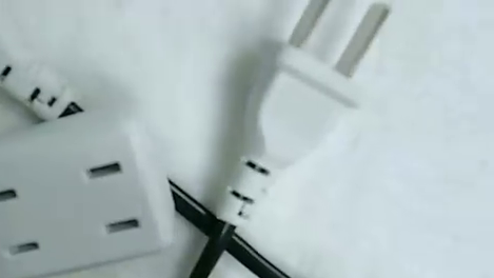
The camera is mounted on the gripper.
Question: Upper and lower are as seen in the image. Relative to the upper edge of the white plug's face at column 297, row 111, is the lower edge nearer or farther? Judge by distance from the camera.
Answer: farther

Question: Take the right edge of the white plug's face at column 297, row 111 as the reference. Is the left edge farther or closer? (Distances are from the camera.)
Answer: closer

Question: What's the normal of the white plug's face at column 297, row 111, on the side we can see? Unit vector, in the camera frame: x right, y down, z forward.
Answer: x=0.15, y=0.19, z=-0.97

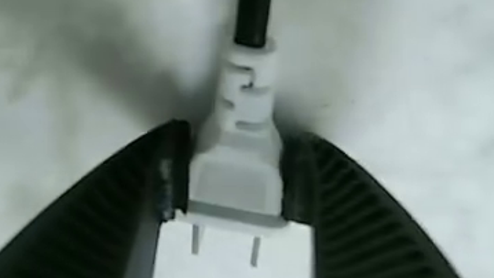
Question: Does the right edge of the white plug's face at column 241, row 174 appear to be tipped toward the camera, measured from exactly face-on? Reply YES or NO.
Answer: YES

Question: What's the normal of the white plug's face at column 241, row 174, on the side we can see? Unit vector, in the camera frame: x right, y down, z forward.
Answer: x=-0.13, y=0.39, z=-0.91

